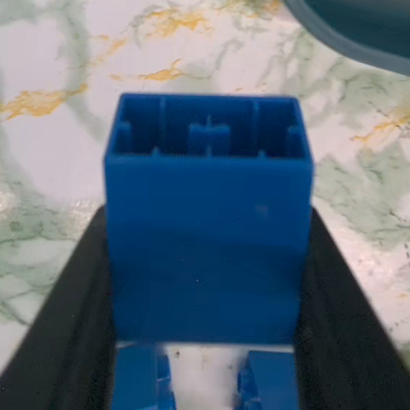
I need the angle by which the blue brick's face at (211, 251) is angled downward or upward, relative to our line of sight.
45° downward
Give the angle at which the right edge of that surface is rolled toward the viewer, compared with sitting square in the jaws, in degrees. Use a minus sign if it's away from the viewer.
2
